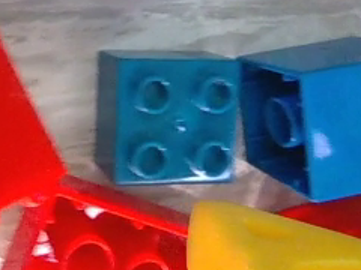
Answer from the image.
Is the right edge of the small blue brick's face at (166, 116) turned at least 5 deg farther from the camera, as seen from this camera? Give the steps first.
Normal (right, down, forward): [0.34, 0.24, -0.91]
Result: Yes.
